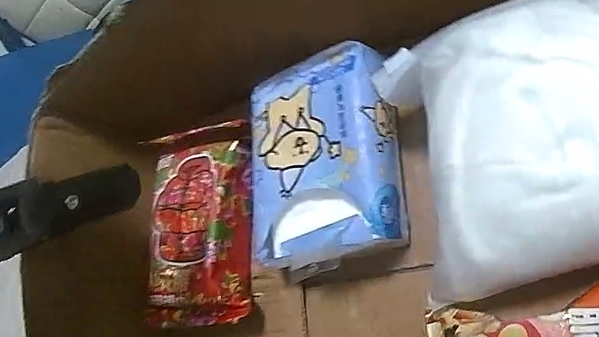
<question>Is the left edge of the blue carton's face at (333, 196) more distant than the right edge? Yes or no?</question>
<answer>yes</answer>
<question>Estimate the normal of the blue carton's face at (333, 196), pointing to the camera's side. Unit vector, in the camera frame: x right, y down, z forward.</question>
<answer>x=-0.60, y=-0.12, z=-0.79</answer>
